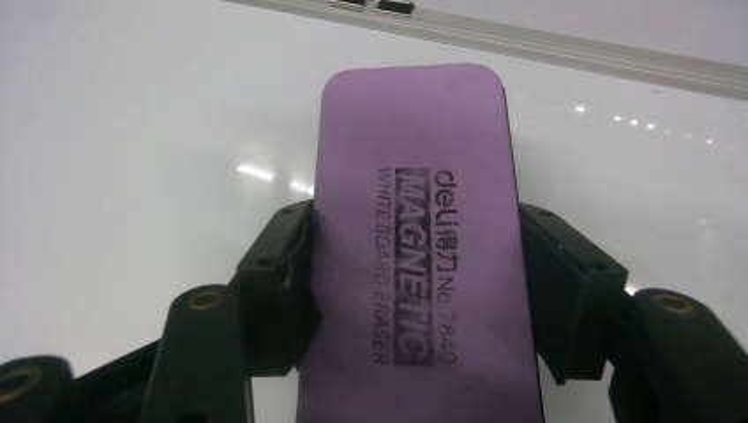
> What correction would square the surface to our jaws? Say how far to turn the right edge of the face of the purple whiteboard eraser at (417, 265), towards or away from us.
Turn it away from us by 6°.
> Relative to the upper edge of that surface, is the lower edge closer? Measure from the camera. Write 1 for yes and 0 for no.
1
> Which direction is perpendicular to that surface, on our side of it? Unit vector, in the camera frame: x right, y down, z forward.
(-0.10, -0.29, -0.95)
